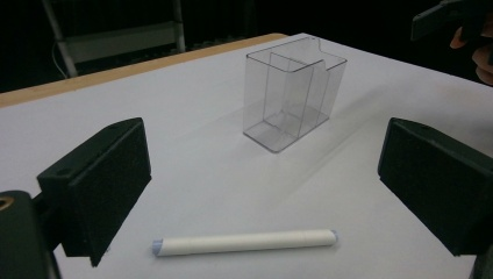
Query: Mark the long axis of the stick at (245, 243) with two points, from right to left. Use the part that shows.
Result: (337, 236) and (152, 248)
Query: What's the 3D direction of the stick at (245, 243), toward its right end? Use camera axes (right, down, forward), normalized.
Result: [1.00, -0.03, 0.09]
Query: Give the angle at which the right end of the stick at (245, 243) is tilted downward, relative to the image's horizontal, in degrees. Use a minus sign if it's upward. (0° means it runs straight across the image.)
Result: -4
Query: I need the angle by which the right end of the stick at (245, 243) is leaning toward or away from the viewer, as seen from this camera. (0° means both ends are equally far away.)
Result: 5 degrees away
